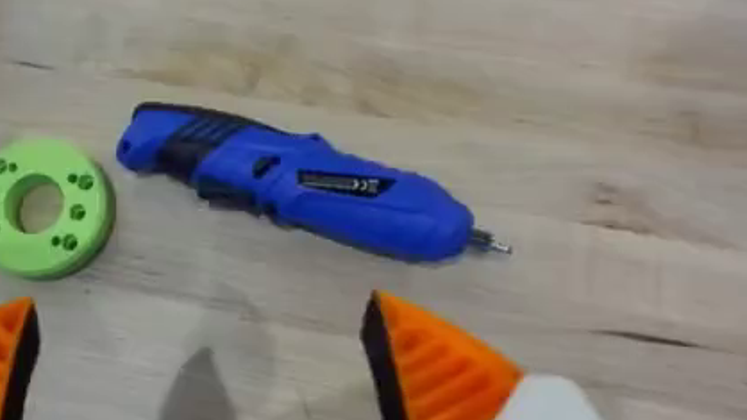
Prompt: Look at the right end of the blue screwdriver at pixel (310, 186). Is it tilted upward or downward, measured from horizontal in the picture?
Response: downward

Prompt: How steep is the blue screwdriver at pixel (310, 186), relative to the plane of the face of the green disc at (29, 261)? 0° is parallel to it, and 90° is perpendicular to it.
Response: 2°

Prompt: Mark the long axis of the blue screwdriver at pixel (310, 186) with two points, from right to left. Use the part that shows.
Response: (510, 254) and (125, 122)

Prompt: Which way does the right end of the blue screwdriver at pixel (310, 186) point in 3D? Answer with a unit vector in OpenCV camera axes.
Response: x=0.94, y=0.34, z=-0.01

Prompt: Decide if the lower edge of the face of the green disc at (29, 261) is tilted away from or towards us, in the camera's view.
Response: towards us

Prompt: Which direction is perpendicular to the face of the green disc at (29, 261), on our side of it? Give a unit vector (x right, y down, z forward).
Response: x=0.12, y=-0.28, z=-0.95

